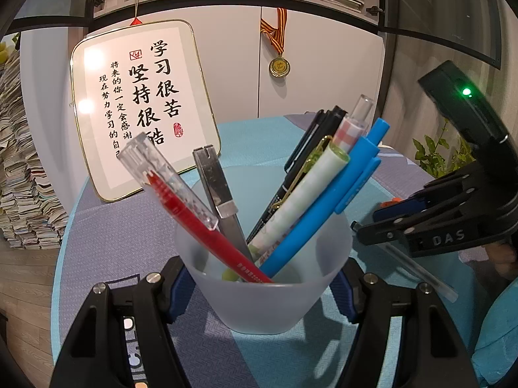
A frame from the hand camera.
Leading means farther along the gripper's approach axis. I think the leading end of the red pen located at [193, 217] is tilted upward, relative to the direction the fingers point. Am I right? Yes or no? no
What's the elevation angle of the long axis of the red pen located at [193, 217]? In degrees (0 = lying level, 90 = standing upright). 63°
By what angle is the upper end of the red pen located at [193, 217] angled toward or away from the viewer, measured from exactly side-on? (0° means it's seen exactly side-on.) toward by 36°
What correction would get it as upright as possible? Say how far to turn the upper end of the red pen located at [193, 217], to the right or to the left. turn it right by 26°
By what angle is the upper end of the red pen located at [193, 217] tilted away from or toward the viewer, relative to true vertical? away by 11°
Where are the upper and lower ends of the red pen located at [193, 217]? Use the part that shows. [130, 139] and [266, 287]
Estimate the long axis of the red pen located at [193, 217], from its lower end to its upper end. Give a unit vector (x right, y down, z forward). x=-0.44, y=-0.71, z=-0.55
